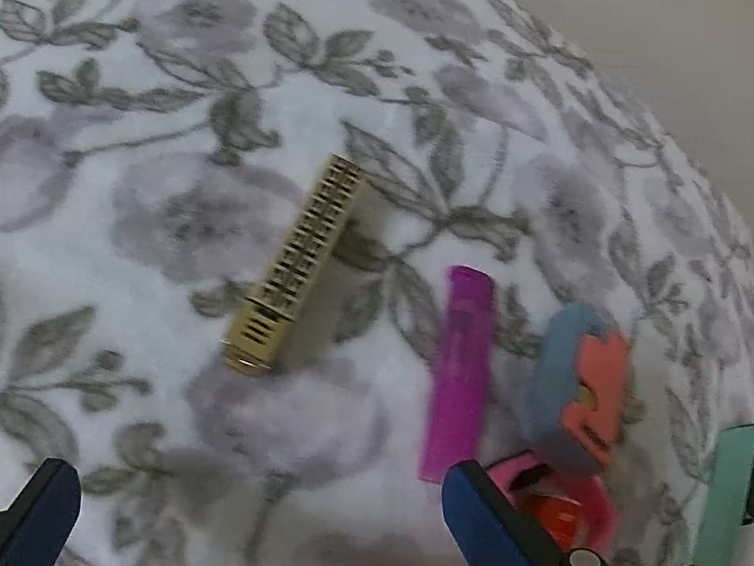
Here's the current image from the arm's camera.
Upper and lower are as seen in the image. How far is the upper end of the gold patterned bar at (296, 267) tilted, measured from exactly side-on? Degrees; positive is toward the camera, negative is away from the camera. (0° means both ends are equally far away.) -27
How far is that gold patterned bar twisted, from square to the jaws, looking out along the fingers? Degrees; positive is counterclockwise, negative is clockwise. -31
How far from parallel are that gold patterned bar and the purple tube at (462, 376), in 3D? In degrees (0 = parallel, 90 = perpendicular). 13°.
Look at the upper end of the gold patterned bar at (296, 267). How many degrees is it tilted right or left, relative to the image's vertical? 28° right.
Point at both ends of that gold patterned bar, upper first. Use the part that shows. (351, 161) and (240, 373)
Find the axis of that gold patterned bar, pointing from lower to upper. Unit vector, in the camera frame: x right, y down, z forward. [0.36, -0.81, 0.46]
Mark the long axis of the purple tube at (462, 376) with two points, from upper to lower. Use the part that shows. (474, 267) and (443, 484)
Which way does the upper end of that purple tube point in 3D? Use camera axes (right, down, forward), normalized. [0.16, -0.90, 0.40]
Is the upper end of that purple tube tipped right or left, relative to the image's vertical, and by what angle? 8° right.
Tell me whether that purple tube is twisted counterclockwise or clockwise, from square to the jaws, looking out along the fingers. Clockwise.
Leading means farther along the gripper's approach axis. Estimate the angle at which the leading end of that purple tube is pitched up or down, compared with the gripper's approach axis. 60° up.
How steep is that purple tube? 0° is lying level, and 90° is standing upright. 1°.
